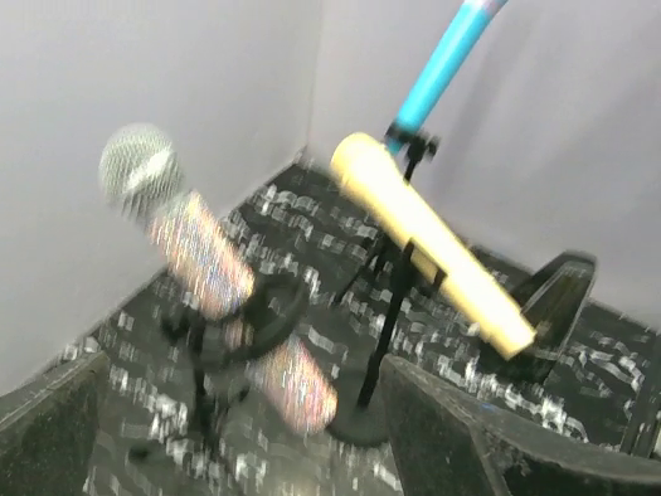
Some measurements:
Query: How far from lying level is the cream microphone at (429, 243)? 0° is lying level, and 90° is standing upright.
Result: 10°
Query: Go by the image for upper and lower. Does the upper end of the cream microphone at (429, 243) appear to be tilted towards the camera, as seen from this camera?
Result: no
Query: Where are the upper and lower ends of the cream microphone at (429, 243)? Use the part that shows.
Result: (337, 147) and (528, 346)
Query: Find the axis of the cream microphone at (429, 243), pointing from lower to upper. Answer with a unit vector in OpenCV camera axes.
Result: [-0.61, -0.71, 0.35]
